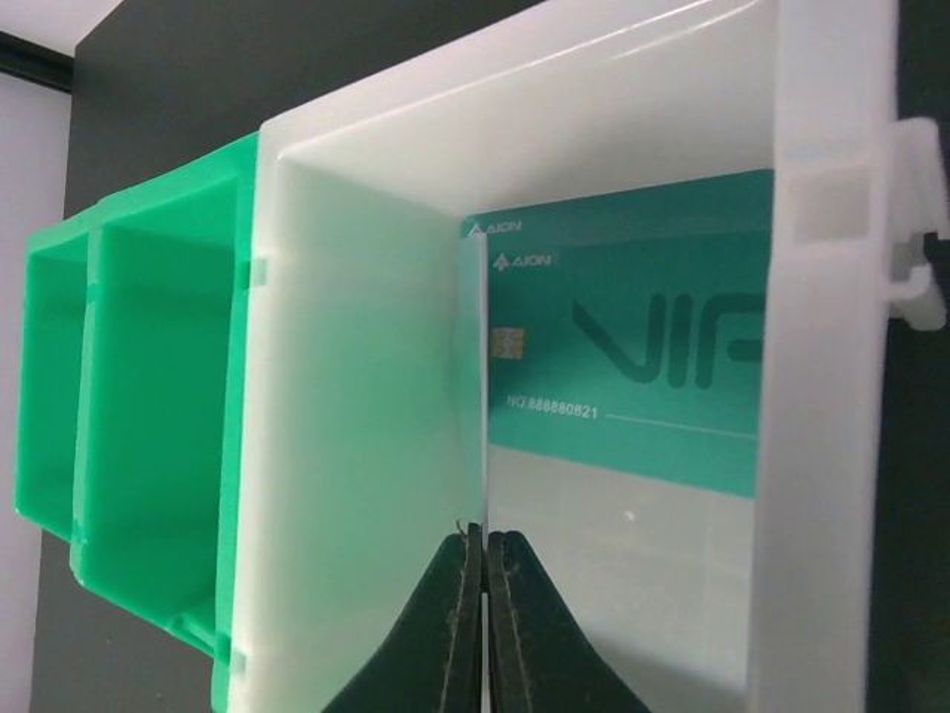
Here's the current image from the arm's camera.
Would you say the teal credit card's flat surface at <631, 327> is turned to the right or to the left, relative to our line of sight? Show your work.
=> Normal (right, down, forward): (-0.66, -0.02, -0.75)
Result: To the left
